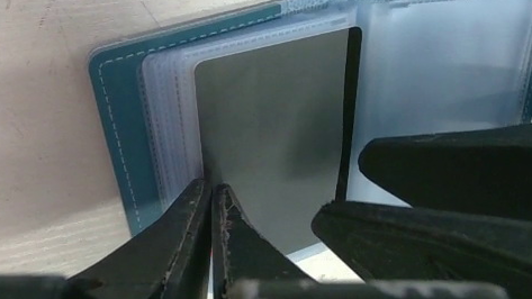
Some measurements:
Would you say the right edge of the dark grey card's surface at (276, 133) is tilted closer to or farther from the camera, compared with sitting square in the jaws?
Farther from the camera.
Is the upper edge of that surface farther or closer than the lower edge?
Closer.
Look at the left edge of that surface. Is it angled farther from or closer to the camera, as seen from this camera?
Closer to the camera.
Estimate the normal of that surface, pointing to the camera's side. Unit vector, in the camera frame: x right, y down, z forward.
x=0.39, y=0.47, z=-0.79
